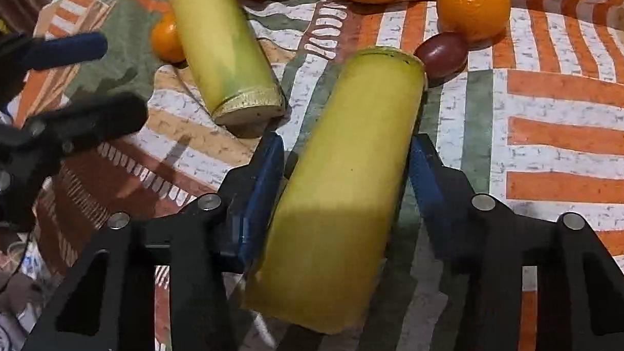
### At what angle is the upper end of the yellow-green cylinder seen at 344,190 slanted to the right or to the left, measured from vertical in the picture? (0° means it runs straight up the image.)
19° right.

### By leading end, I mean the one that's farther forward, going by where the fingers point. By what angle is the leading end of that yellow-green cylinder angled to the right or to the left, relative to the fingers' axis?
19° right.

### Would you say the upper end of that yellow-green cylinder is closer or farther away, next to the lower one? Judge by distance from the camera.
Farther away.

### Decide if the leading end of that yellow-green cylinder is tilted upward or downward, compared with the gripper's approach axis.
Up.

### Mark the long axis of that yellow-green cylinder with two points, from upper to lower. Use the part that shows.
390,47 and 292,327

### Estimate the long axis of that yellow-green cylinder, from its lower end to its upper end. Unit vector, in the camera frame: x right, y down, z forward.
x=0.35, y=-0.85, z=0.40

